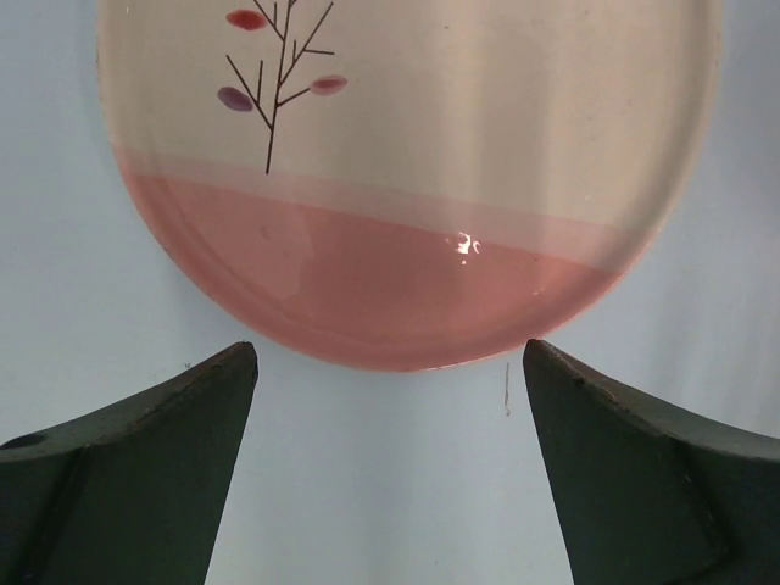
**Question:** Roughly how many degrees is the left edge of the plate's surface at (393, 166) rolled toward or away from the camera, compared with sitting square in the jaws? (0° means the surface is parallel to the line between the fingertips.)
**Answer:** 1 degree away.

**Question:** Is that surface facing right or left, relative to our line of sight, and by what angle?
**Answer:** 1 degree left.

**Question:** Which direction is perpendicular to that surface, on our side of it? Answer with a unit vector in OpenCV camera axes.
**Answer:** [-0.02, 0.26, -0.96]

